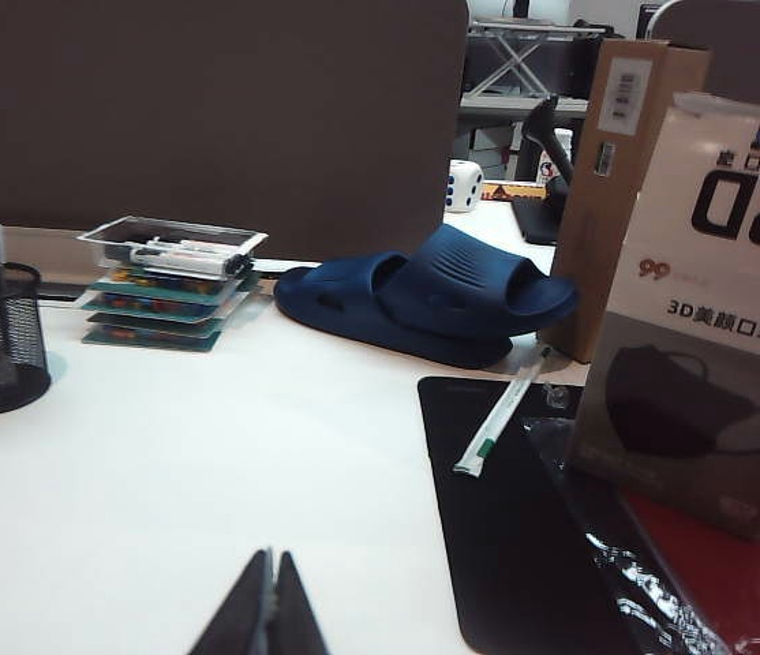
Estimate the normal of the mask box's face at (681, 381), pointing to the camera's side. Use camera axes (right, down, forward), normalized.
(-0.57, 0.31, -0.76)
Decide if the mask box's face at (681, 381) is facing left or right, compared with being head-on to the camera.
left
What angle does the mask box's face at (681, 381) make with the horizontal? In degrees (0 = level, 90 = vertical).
89°
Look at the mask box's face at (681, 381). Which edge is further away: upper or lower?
lower
